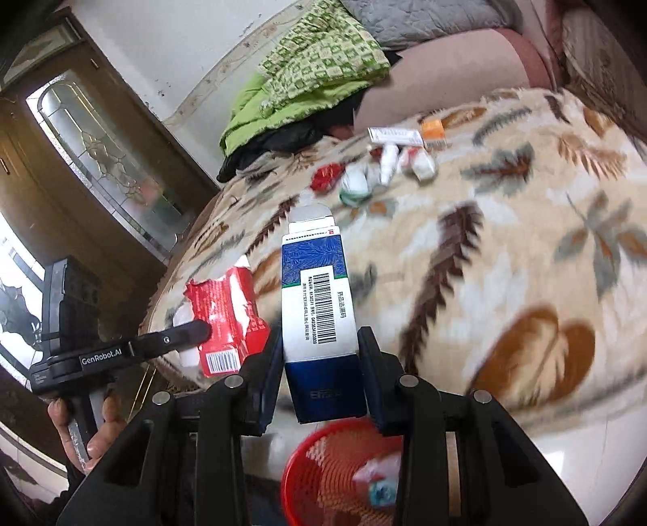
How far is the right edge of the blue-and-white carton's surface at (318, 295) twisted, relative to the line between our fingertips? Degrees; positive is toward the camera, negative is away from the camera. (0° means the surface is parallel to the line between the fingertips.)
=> 10
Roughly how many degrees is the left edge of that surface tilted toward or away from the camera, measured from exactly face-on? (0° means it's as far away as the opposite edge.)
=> 11 degrees away from the camera
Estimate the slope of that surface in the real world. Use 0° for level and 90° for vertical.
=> 23 degrees
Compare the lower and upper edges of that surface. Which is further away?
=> the upper edge
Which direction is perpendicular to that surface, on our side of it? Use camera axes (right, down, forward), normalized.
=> x=-0.16, y=-0.55, z=-0.82
